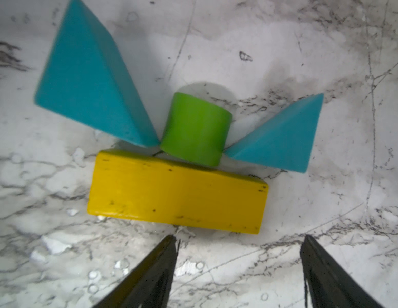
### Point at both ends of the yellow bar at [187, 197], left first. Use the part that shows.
[87, 182] and [266, 209]

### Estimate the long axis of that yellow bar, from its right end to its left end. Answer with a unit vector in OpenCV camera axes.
[-0.98, -0.20, -0.02]

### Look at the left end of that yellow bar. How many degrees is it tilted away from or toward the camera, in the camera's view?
0°.

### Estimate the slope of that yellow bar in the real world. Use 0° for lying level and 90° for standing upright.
1°.

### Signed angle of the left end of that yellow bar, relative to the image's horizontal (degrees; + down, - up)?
-9

